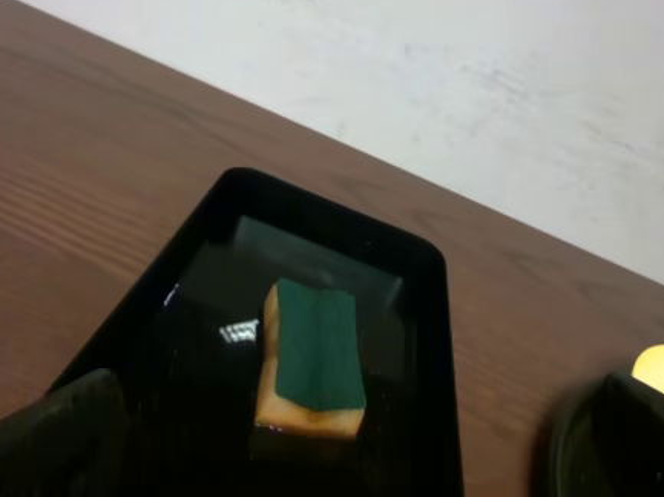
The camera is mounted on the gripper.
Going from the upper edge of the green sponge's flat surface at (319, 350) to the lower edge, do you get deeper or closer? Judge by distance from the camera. Closer.
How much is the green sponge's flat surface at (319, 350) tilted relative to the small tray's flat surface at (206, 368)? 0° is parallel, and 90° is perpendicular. 0°.
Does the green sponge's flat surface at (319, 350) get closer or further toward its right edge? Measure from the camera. Further.
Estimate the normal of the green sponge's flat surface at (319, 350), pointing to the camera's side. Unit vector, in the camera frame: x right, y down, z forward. [0.34, -0.75, -0.56]
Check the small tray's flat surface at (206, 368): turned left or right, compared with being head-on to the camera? Right.
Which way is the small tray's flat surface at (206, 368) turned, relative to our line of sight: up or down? Up.
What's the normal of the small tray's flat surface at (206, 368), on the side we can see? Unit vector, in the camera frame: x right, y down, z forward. [0.34, -0.75, -0.56]
